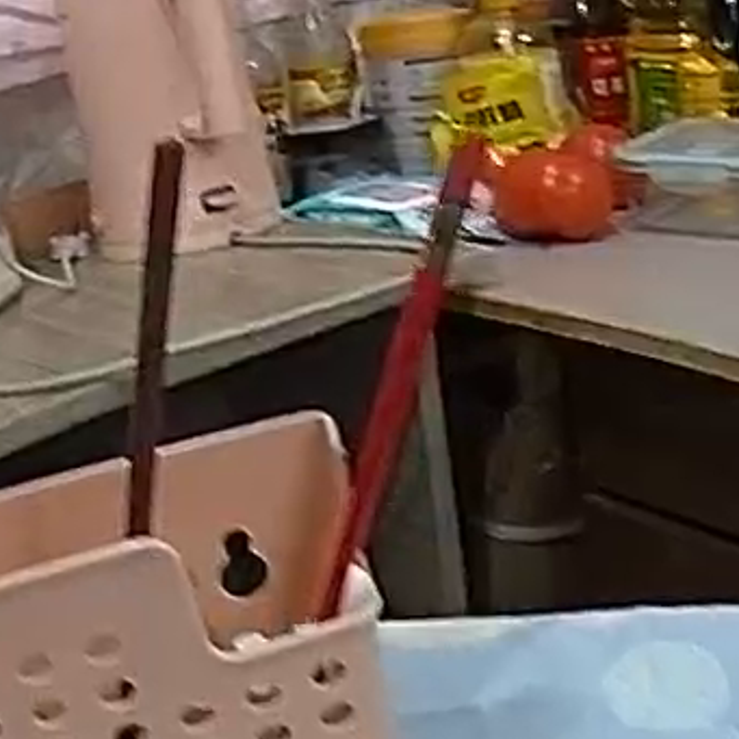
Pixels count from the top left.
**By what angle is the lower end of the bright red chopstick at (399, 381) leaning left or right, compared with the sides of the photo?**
16° left

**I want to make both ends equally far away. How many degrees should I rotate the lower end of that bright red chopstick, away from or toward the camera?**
turn it 2° toward the camera

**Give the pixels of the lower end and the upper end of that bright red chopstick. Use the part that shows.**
(329, 624) and (472, 141)

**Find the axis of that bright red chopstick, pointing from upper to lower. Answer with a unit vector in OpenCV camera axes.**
x=-0.27, y=0.96, z=0.03

